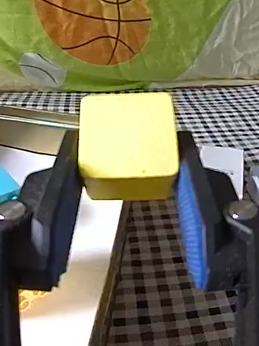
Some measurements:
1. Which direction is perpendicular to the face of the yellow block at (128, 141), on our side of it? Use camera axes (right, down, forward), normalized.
x=-0.02, y=-0.30, z=-0.95
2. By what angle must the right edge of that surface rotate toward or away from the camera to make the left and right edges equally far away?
turn it 1 degree away from the camera
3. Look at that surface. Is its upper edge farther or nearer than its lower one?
farther
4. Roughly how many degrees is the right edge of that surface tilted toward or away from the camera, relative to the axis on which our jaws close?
2 degrees toward
